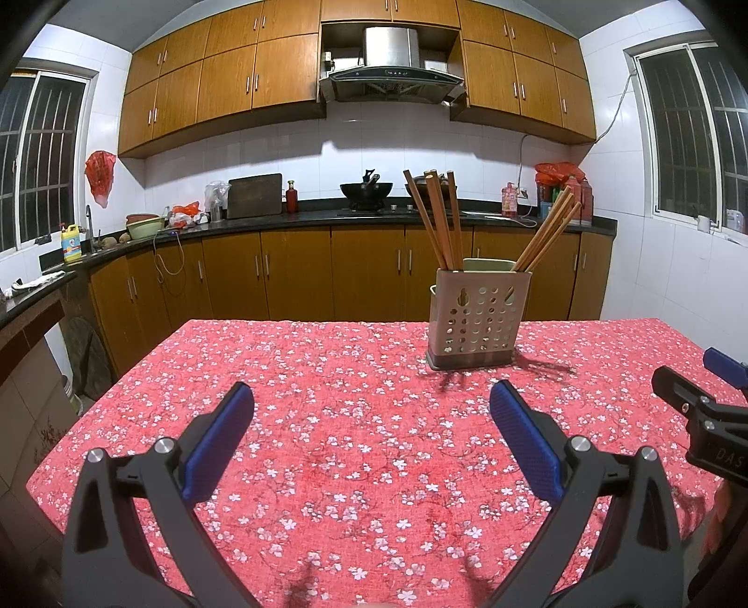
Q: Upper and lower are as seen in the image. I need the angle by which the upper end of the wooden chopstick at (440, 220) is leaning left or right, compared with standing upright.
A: left by 14 degrees
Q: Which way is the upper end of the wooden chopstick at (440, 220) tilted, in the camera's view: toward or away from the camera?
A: toward
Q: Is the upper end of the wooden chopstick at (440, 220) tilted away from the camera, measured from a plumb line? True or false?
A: false
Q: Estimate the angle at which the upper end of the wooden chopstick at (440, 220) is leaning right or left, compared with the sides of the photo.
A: left by 12 degrees
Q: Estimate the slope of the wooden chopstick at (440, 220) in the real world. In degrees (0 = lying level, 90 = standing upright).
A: 63 degrees
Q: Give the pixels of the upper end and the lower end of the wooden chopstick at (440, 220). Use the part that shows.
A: (429, 171) and (450, 270)
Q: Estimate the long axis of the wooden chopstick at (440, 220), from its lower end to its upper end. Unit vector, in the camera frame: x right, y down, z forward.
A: x=-0.30, y=-0.71, z=-0.64
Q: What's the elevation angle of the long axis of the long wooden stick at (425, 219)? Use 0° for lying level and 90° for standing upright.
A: 65 degrees
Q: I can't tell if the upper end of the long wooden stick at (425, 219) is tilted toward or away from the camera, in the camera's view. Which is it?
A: toward
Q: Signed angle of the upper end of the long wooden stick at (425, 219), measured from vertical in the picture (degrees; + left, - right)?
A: 21
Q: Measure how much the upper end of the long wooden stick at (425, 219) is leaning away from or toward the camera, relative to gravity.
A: toward by 13 degrees
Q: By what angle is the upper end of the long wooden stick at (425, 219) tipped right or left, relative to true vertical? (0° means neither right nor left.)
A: left by 23 degrees
